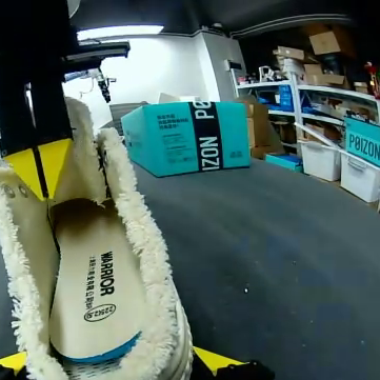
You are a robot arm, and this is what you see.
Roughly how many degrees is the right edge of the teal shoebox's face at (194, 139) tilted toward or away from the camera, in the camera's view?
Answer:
25° away from the camera
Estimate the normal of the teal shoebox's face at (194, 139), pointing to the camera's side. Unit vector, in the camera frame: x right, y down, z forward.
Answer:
(0.39, 0.26, -0.88)
